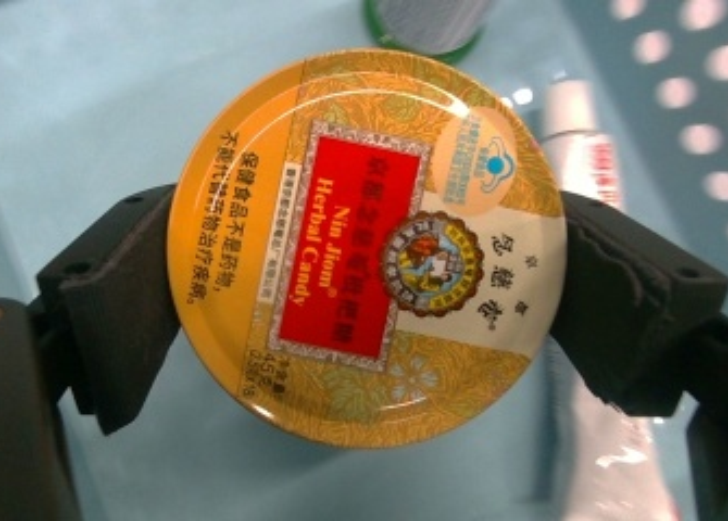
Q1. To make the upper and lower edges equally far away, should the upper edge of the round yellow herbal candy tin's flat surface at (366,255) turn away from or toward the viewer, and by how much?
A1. 0 deg

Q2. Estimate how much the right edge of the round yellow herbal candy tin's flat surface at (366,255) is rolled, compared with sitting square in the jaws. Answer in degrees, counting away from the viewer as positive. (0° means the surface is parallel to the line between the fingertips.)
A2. 1

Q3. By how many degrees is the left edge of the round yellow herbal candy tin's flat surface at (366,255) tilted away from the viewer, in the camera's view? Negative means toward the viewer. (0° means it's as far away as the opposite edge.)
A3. -6

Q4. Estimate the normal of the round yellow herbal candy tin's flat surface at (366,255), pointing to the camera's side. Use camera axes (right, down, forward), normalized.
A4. [0.11, 0.01, -0.99]

